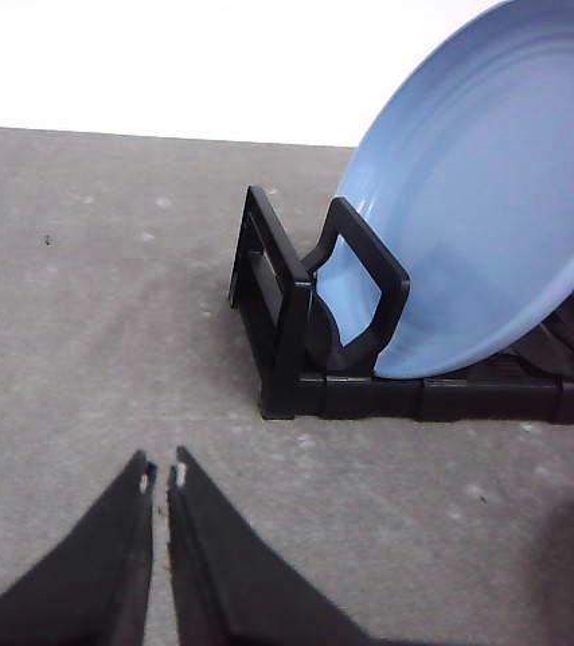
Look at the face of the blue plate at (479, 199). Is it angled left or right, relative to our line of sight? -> Left
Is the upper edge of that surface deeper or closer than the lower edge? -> Deeper
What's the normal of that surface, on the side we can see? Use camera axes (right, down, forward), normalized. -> (-0.86, -0.30, -0.42)
